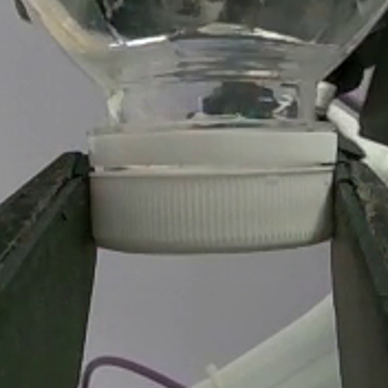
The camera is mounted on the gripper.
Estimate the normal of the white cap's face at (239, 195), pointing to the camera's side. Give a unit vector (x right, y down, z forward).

x=0.14, y=0.09, z=-0.99

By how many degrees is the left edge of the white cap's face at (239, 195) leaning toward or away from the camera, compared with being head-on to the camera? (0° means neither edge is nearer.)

11° toward

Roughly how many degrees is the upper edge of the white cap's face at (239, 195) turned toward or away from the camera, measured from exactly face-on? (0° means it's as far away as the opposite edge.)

6° toward

